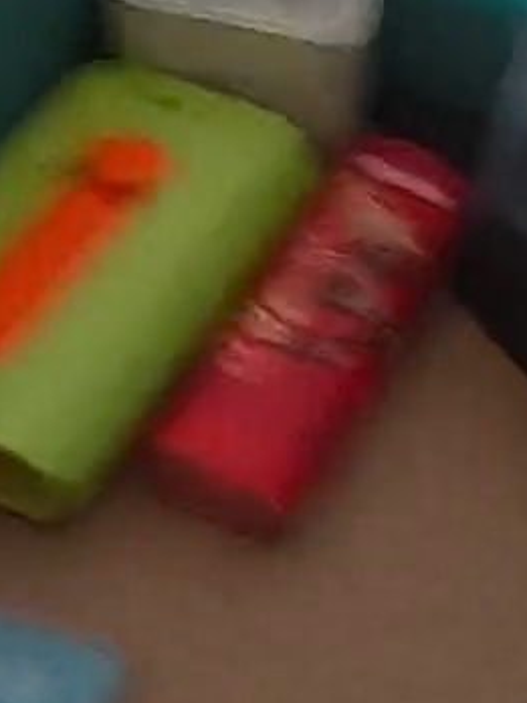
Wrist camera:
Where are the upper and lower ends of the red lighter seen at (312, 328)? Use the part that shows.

(430, 153) and (192, 507)

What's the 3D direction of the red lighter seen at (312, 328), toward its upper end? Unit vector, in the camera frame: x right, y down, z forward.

x=0.44, y=-0.64, z=0.63

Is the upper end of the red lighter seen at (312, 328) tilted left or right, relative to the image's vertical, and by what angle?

34 degrees right.

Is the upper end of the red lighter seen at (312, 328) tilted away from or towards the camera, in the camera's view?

Away.

